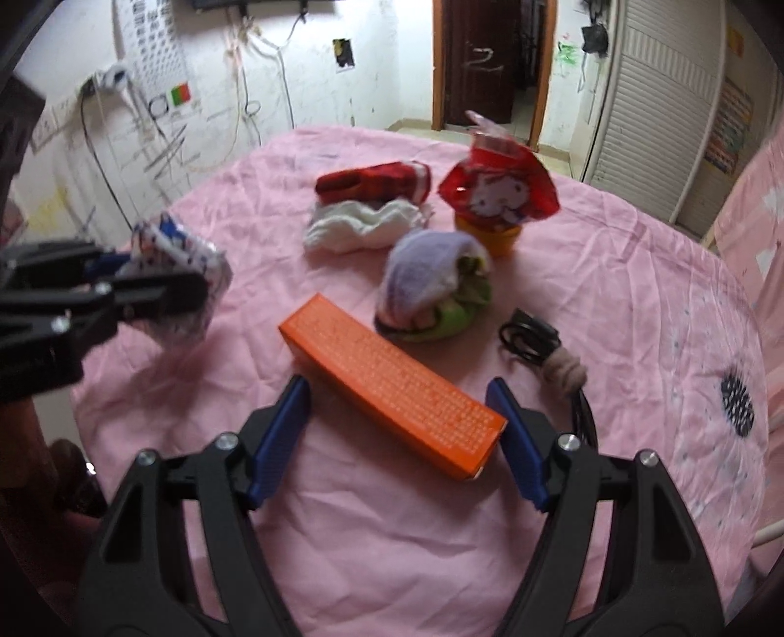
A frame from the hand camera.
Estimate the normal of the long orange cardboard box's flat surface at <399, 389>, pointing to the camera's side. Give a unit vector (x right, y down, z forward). (-0.03, -0.59, -0.81)
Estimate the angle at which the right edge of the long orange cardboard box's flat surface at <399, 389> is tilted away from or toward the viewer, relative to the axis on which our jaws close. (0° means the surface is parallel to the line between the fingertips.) toward by 1 deg
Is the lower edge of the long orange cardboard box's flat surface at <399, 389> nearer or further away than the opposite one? nearer
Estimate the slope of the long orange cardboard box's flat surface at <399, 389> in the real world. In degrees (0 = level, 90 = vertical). 0 deg
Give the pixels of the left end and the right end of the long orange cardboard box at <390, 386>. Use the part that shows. <294, 306> and <490, 460>
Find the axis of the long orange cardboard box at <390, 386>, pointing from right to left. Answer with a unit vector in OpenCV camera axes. (-0.75, -0.52, 0.40)
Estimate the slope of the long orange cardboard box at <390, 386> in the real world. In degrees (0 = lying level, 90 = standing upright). 0 deg
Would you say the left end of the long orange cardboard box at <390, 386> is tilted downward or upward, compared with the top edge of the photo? up
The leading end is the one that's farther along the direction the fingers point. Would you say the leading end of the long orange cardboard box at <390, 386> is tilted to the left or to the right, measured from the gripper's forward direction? left
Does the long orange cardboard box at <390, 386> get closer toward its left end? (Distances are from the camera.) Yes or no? no
